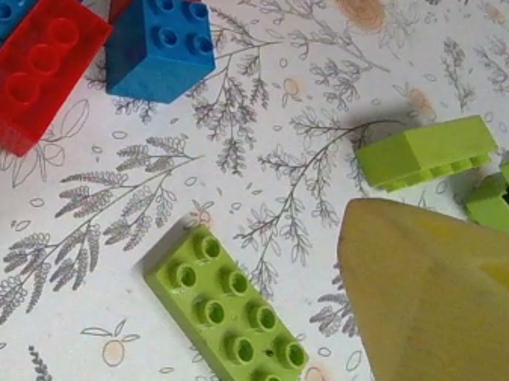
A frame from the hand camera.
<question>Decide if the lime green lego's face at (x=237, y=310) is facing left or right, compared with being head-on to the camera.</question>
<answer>right</answer>
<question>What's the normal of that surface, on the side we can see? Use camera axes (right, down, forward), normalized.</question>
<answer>x=0.59, y=-0.25, z=-0.77</answer>
